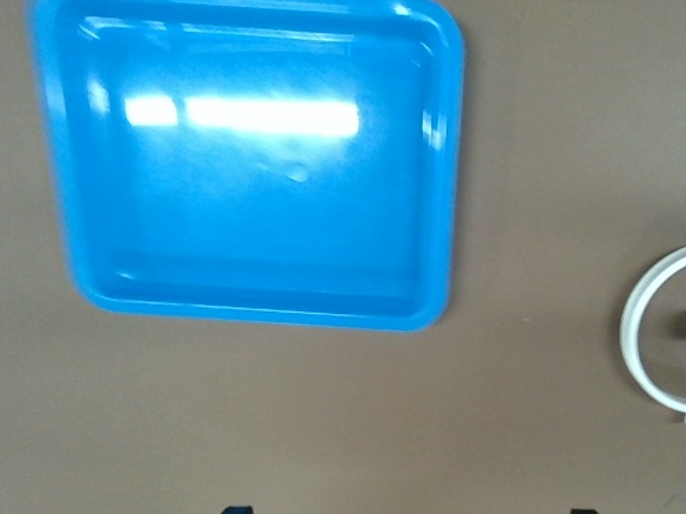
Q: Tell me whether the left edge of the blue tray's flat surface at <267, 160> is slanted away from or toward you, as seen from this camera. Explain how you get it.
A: Normal (right, down, forward): [-0.19, 0.18, -0.97]
Result: Away from me
